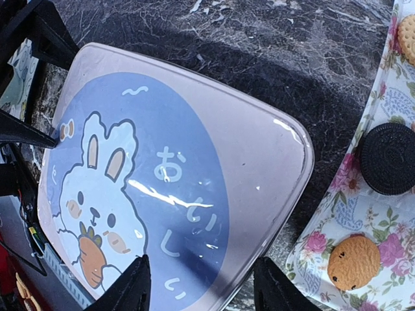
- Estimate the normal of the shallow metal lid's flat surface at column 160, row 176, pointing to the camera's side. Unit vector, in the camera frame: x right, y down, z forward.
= (-0.35, 0.00, -0.94)
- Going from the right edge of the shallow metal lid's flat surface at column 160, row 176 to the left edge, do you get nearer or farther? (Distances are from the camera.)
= farther
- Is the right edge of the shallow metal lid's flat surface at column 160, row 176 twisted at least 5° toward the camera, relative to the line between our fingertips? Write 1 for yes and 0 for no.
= 1
